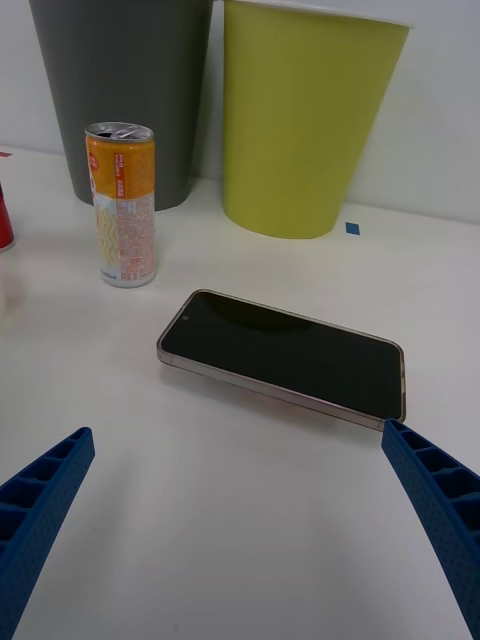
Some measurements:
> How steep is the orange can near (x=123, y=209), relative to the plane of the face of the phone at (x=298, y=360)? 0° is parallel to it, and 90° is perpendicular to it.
89°.
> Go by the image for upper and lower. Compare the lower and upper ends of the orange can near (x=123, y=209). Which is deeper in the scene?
The lower end.
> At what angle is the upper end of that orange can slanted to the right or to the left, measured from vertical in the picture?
To the left by 4°.
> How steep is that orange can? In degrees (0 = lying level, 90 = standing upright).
89°.
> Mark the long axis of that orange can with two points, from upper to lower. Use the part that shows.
(x=117, y=122) and (x=129, y=287)
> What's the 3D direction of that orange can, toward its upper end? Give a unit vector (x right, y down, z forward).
(0.11, -0.77, -0.62)
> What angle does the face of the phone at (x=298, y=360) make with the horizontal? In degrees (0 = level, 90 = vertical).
1°.
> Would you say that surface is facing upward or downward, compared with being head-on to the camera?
Upward.
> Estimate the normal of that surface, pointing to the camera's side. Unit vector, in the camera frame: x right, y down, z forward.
(0.12, -0.77, -0.62)
